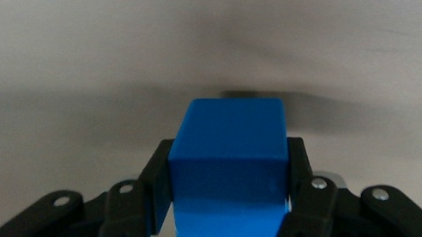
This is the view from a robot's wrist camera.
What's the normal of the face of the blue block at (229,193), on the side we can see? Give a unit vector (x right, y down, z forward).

x=-0.13, y=0.46, z=-0.88

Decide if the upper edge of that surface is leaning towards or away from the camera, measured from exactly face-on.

Towards

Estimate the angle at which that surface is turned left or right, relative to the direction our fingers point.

1° left

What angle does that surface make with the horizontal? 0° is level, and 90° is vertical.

9°

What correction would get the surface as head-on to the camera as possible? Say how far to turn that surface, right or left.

Turn it 5° right

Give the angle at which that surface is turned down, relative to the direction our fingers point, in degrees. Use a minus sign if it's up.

6

